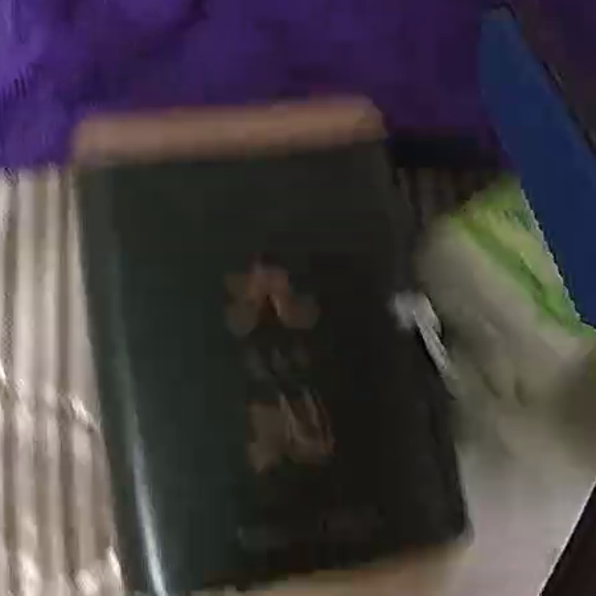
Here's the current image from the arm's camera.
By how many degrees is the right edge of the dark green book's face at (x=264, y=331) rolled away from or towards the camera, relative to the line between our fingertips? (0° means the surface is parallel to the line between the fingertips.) away by 6°
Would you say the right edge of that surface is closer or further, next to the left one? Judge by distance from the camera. further
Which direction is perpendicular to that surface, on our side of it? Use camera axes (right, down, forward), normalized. (0.19, -0.11, -0.98)
